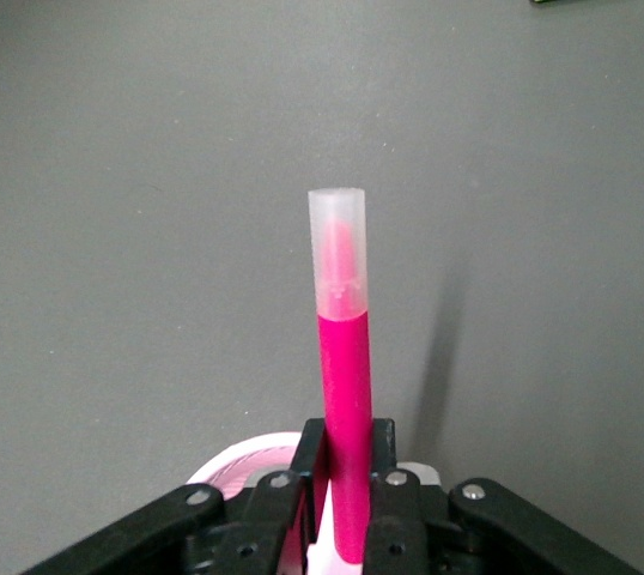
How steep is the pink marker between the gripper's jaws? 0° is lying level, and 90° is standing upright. 40°
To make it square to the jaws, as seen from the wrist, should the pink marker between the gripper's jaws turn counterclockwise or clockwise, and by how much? 0°
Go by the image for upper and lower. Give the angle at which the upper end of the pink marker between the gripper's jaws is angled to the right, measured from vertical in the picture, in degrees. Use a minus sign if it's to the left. -3
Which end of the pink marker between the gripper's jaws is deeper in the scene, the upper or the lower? the lower end
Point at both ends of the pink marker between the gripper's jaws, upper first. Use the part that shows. column 336, row 188 and column 352, row 563
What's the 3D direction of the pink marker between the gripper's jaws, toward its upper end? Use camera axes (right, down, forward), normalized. (-0.05, -0.95, -0.29)
